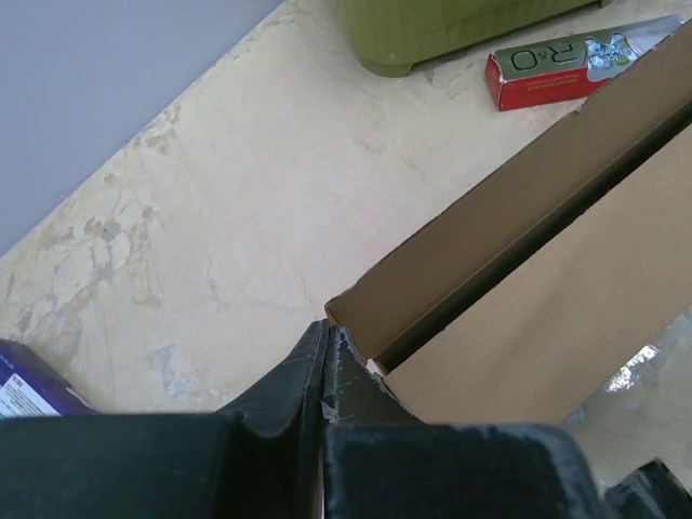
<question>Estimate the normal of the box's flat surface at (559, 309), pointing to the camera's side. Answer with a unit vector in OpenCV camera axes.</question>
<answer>x=-0.01, y=-0.25, z=-0.97</answer>
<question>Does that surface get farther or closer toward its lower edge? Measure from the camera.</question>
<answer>Closer.</answer>
